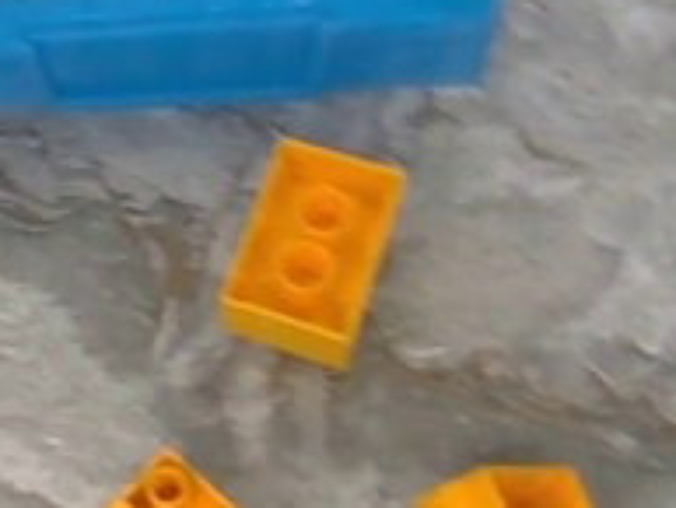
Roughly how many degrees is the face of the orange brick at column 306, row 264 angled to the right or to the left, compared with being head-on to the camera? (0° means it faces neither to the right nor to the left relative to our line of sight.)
0 degrees.
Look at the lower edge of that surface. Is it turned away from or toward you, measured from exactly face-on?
Toward.
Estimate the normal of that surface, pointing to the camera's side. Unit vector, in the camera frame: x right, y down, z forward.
[0.02, -0.35, -0.94]
